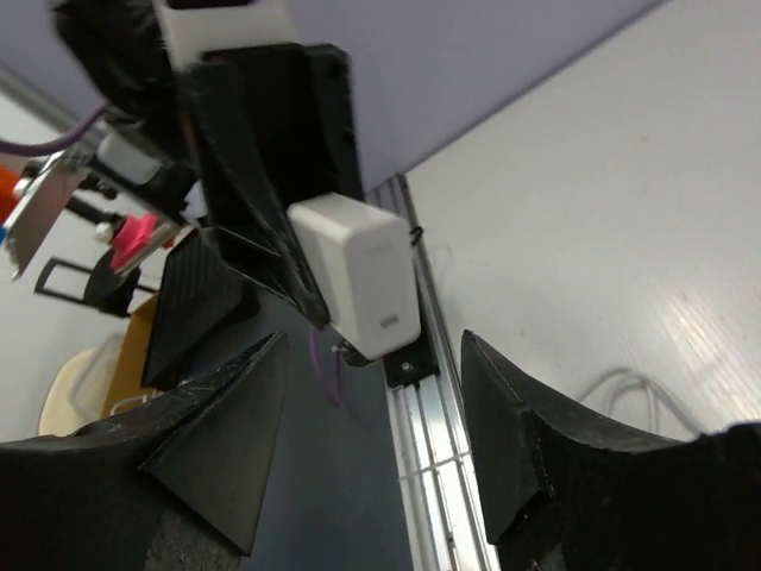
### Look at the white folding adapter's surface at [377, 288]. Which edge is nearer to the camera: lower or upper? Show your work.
Normal (right, down, forward): (0.40, 0.36, -0.84)
Result: Upper

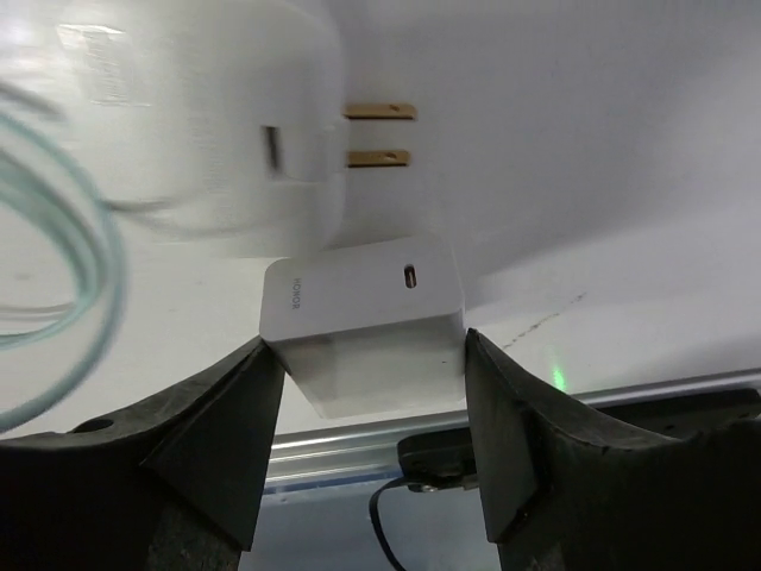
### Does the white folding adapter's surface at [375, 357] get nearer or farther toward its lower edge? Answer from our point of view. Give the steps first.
Normal (right, down, forward): (0.08, 0.79, -0.61)
Result: Farther

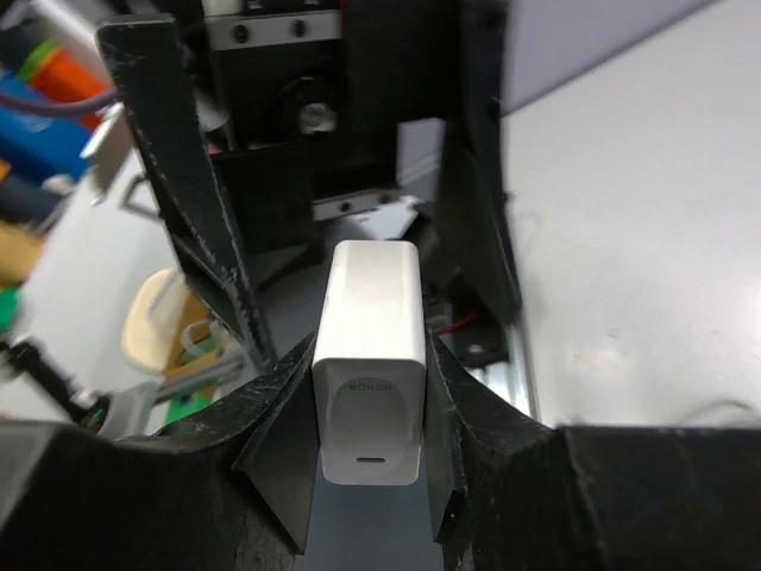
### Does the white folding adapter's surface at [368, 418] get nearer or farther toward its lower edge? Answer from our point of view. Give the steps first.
Normal (right, down, forward): (-0.01, 0.52, -0.85)
Result: Farther

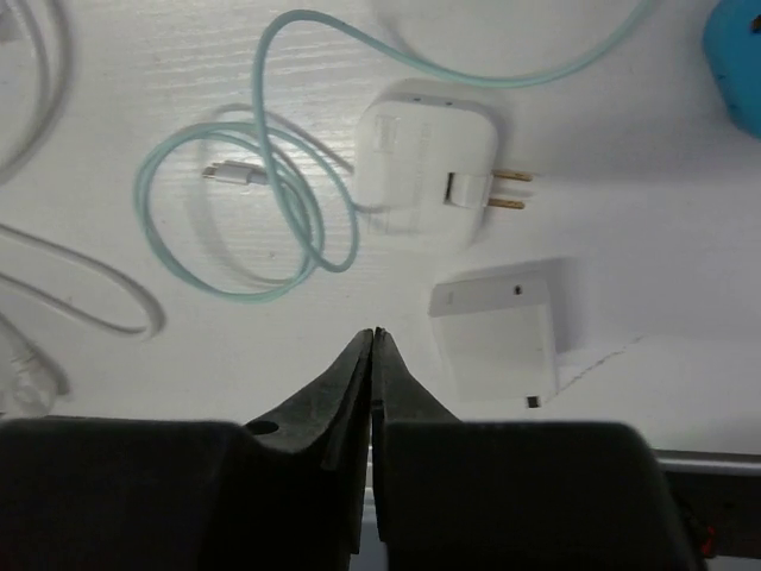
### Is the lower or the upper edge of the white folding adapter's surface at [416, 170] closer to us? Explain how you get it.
Normal (right, down, forward): (-0.15, 0.53, -0.83)
Result: Upper

